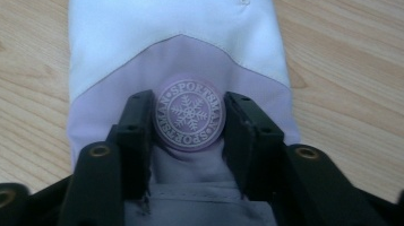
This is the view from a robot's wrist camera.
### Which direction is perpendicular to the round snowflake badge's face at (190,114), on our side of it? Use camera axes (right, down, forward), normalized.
[0.20, -0.11, -0.97]

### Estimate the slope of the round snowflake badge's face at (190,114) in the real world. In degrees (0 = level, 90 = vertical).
15°

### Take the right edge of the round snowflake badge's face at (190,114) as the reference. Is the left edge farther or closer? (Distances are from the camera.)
Closer

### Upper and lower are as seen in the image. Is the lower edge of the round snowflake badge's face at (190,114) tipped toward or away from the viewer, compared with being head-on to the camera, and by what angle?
Toward by 6°

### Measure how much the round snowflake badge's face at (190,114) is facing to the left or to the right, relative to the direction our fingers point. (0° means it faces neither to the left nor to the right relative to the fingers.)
Right by 3°

